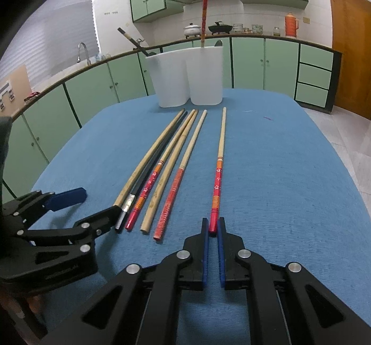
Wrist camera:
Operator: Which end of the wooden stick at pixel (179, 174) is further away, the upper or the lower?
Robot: The upper end
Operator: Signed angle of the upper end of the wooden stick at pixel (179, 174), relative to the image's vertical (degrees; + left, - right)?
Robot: -21
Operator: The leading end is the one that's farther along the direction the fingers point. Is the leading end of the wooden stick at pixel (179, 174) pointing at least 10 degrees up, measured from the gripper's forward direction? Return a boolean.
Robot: True
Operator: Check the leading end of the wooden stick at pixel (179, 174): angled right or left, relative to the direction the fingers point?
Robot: Right
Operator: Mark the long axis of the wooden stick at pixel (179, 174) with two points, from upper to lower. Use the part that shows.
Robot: (206, 110) and (156, 240)
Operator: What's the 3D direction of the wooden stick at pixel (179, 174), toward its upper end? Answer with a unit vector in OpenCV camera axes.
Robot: (0.24, -0.69, 0.68)
